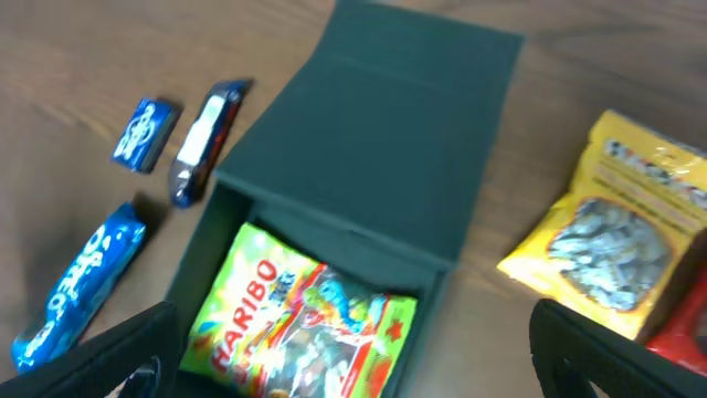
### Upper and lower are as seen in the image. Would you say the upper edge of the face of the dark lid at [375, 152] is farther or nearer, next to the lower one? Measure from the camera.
Farther.

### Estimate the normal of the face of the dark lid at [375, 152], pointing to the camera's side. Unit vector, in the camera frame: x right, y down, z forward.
[0.02, -0.59, -0.81]

